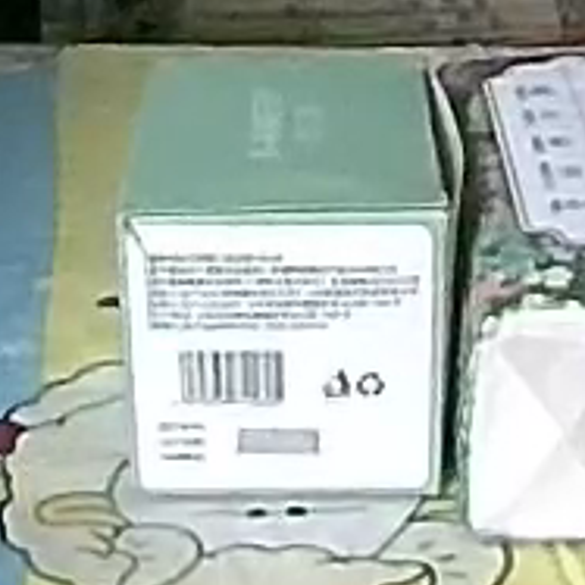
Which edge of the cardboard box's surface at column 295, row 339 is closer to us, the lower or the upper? Upper.
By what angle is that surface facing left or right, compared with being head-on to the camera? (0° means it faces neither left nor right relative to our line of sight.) 1 deg right.
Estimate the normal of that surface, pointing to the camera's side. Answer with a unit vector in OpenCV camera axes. [0.02, 0.41, -0.91]
